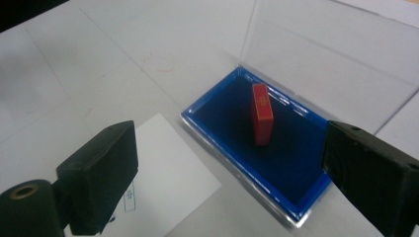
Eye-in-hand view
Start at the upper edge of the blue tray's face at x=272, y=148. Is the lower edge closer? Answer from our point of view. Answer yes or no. Yes
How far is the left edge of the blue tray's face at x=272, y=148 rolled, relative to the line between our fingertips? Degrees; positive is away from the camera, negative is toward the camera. 9
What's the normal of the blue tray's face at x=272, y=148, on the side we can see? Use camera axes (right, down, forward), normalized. x=-0.14, y=-0.52, z=-0.84
